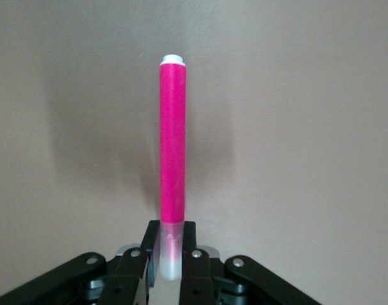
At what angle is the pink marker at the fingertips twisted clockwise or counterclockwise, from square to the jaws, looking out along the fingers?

3 degrees CW

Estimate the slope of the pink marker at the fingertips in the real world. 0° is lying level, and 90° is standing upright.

5 degrees

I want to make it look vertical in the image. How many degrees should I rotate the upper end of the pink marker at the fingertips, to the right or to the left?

turn it 1 degree left

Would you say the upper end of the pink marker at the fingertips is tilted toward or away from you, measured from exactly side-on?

toward

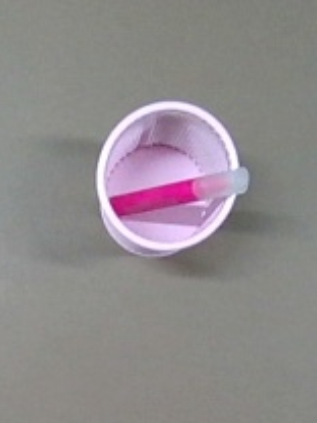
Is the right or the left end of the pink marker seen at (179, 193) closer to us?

right

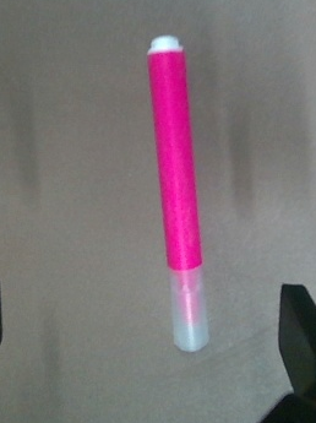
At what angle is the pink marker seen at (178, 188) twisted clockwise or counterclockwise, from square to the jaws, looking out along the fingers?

5 degrees CCW

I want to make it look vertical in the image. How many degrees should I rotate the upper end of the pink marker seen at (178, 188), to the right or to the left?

turn it 6 degrees right

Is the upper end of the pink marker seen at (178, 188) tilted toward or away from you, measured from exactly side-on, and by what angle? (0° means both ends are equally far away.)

16 degrees toward

